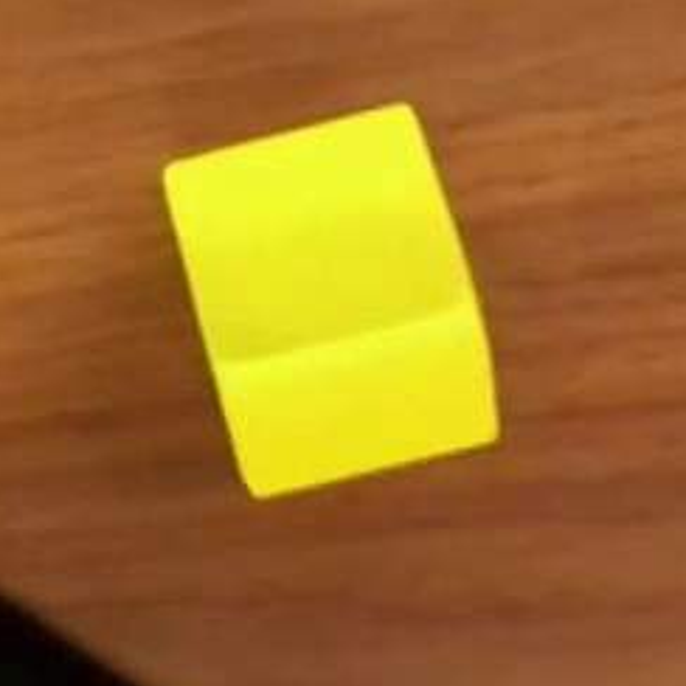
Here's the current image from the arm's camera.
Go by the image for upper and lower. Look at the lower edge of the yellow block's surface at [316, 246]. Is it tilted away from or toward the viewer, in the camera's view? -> toward the viewer
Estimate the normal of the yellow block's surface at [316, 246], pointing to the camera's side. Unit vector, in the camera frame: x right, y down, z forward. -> [-0.12, -0.29, -0.95]
